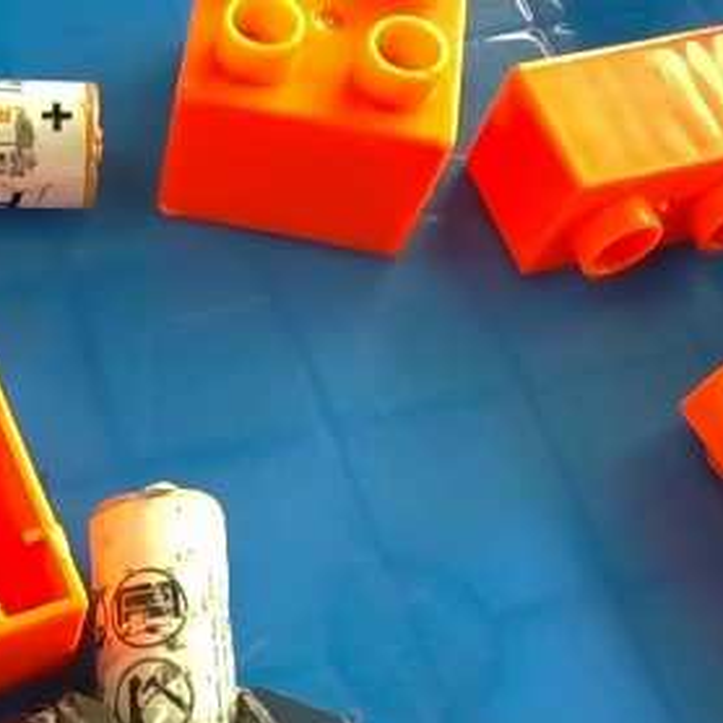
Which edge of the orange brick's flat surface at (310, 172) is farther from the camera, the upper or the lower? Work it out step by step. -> Normal (right, down, forward): x=-0.07, y=0.78, z=-0.63
Result: lower
